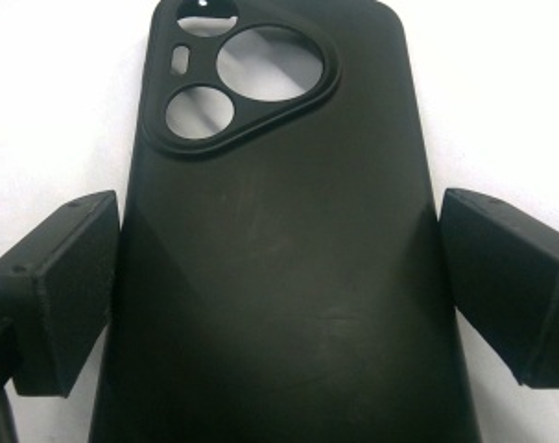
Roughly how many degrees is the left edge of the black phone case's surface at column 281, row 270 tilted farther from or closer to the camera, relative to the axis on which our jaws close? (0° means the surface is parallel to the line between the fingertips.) Farther by 1 deg
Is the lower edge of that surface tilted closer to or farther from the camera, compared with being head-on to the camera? Closer
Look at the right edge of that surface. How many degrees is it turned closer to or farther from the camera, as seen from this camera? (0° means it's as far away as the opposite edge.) Farther by 4 deg
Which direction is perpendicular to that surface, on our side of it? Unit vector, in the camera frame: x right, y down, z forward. (0.06, -0.38, -0.92)
